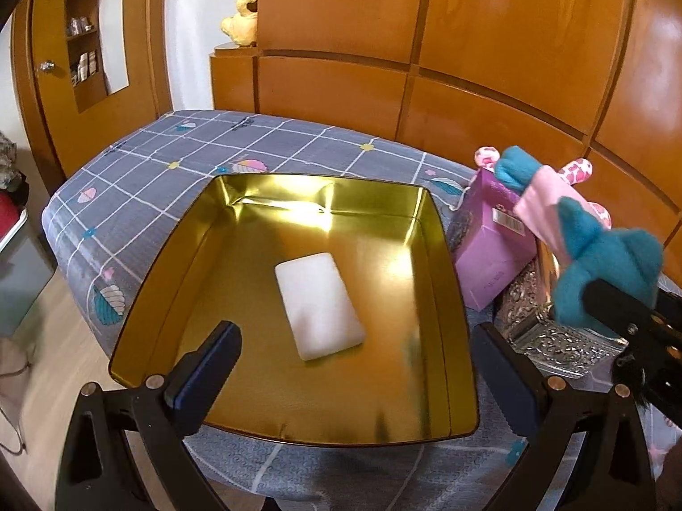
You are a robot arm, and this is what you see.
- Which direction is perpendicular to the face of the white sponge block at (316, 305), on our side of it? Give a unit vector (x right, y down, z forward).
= [0.05, -0.61, -0.79]
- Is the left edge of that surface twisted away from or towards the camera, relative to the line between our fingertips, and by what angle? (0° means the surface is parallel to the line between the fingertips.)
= Towards the camera by 4°
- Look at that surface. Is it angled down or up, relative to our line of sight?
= Up
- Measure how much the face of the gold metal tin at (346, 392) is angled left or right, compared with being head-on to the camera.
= Right by 3°
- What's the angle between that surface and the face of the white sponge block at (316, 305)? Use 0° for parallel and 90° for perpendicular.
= 4°
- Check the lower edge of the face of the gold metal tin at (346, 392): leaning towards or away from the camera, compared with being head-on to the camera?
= Towards the camera
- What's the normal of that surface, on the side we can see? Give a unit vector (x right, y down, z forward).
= [0.05, -0.67, -0.74]
